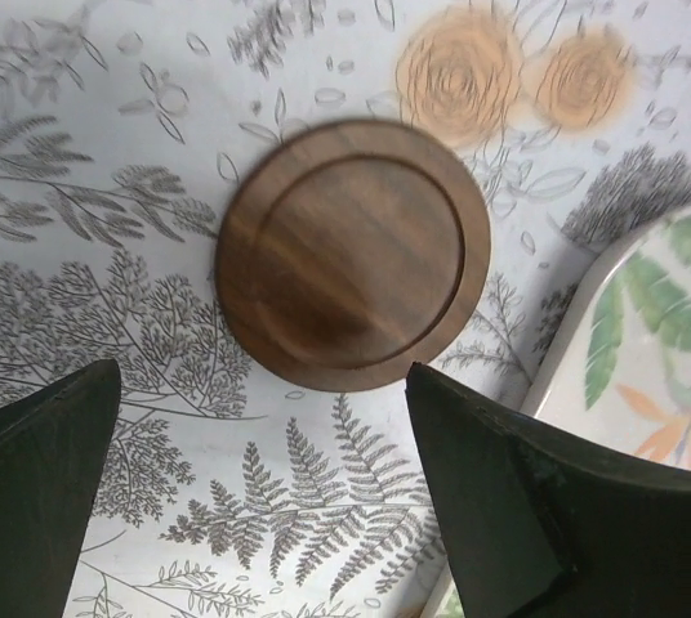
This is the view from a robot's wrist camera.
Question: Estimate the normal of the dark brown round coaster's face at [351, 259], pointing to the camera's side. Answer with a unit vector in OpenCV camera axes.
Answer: [0.30, 0.33, -0.90]

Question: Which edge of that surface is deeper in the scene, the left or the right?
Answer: Right.

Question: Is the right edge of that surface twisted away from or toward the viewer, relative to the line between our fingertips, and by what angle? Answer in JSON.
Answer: {"direction": "away", "degrees": 10}

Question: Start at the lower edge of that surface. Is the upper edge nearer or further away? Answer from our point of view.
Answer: Nearer.

